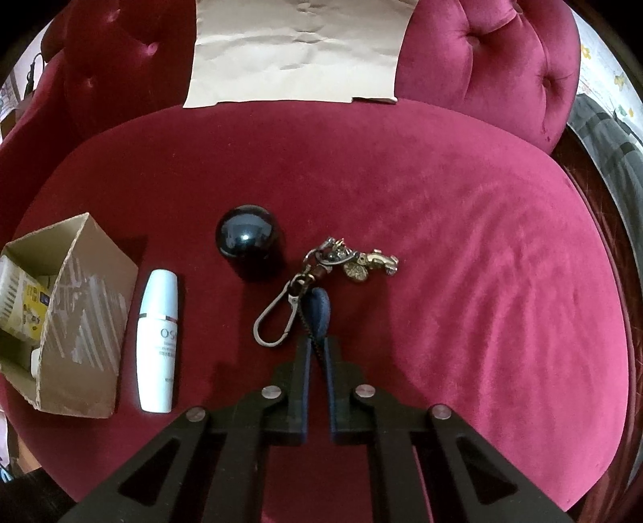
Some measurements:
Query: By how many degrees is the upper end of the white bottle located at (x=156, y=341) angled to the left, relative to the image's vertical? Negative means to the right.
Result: -4
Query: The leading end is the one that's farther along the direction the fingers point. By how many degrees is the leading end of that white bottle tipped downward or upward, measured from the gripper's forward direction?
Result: Up by 51°.
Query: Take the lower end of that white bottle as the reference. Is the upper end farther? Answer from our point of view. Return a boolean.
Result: True
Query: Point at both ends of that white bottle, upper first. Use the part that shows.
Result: (x=165, y=270) and (x=155, y=412)
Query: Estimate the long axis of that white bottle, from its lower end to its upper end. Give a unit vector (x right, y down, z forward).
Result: [-0.08, -0.88, 0.47]
